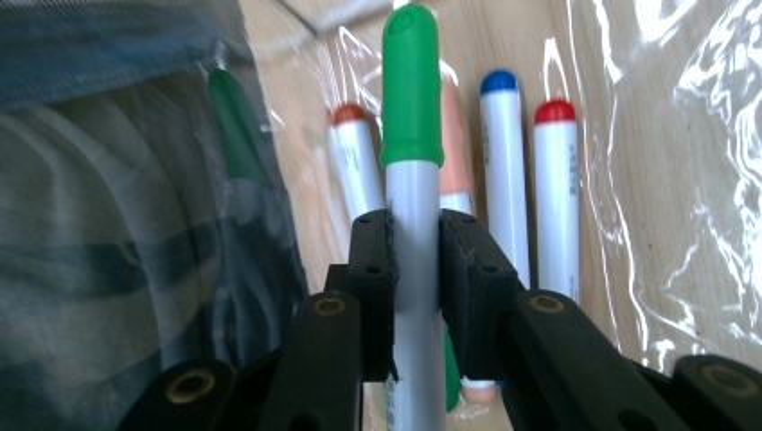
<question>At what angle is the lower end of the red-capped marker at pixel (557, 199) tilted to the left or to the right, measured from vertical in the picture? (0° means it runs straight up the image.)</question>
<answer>0°</answer>
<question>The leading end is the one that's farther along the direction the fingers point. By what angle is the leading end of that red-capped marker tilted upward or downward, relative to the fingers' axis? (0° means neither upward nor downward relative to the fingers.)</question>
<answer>73° up</answer>
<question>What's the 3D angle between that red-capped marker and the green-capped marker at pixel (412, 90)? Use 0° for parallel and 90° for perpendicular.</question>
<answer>5°</answer>
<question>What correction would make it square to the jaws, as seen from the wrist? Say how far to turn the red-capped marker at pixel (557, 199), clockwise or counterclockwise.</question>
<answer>Turn it 1° CW</answer>
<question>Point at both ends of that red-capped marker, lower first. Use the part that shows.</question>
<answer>(557, 299) and (556, 98)</answer>
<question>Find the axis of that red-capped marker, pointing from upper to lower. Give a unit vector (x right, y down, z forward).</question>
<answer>[0.01, 1.00, 0.02]</answer>
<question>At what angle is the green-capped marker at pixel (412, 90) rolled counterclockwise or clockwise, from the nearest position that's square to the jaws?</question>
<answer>4° CCW</answer>
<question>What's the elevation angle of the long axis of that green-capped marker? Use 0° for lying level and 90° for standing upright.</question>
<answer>7°</answer>
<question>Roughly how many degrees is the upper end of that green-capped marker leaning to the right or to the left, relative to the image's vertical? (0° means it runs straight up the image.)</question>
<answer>3° left</answer>
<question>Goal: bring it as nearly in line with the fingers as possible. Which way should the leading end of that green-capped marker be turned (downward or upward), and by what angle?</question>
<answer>Turn it 69° down</answer>
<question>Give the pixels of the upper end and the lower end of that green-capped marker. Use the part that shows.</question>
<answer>(407, 4) and (416, 167)</answer>
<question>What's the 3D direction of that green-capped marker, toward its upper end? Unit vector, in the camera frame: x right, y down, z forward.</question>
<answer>[-0.05, -1.00, 0.06]</answer>
